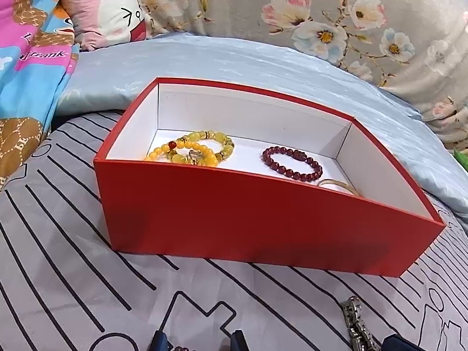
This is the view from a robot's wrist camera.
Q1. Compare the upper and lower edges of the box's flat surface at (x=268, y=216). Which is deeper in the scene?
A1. the lower edge

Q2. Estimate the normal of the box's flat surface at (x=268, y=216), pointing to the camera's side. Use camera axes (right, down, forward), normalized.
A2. (0.06, 0.58, -0.81)

